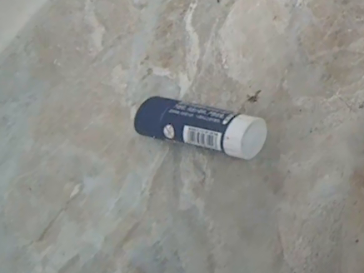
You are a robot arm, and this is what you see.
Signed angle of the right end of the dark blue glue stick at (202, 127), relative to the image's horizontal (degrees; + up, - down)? -13
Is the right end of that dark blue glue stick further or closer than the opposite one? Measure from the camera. Closer
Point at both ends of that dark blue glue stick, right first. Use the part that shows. (264, 141) and (136, 112)
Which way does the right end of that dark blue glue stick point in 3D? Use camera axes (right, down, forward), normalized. (0.71, 0.24, -0.67)
